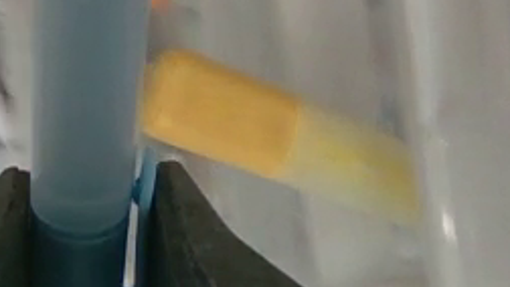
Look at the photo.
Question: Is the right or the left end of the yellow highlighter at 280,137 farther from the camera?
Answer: right

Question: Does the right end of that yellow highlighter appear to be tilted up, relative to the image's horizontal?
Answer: no

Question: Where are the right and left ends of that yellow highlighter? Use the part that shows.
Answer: 428,193 and 143,84

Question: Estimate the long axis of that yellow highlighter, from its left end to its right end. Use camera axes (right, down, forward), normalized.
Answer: x=0.79, y=0.29, z=0.54

